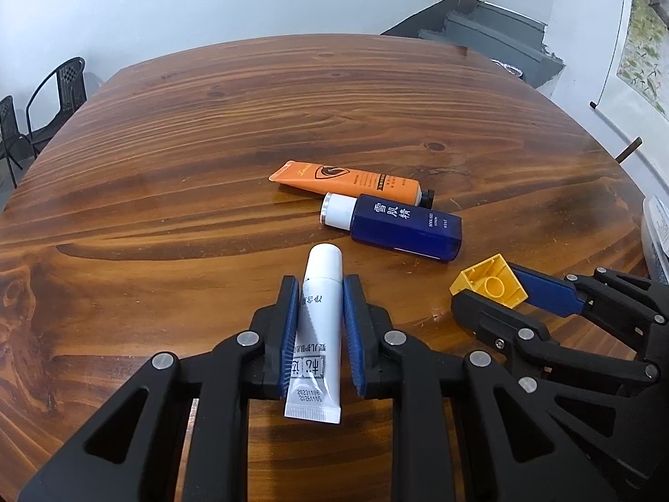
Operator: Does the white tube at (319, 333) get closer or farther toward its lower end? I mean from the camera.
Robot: closer
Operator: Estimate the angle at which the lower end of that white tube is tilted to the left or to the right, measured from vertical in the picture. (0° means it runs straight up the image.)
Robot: 4 degrees left
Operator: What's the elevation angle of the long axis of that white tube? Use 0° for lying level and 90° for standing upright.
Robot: 2 degrees
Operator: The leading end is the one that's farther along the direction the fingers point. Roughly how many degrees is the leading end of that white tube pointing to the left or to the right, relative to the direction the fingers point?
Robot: 5 degrees right
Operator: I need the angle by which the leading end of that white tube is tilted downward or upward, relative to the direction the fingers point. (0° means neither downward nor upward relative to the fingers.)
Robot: 33 degrees up
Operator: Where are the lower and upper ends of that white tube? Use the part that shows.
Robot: (312, 422) and (325, 243)
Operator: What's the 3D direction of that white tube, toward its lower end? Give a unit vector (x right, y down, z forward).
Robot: x=-0.03, y=0.83, z=-0.55
